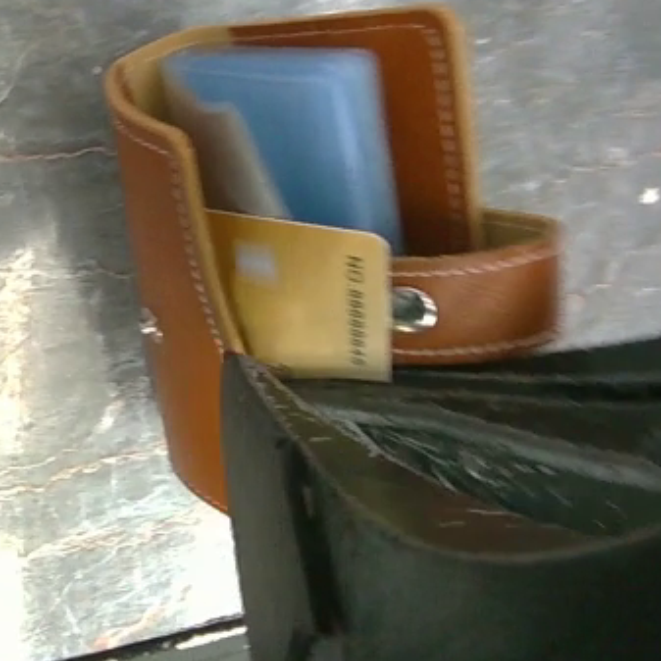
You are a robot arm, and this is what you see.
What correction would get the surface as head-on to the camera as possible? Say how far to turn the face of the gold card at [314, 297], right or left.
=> Turn it 26 deg right.
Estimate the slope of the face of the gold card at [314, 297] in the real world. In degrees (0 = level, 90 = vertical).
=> 60 deg.
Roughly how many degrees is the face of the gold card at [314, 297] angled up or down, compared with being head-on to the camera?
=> 30 deg down.
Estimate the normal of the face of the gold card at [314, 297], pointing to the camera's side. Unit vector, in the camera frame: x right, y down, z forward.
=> x=-0.38, y=0.49, z=-0.78
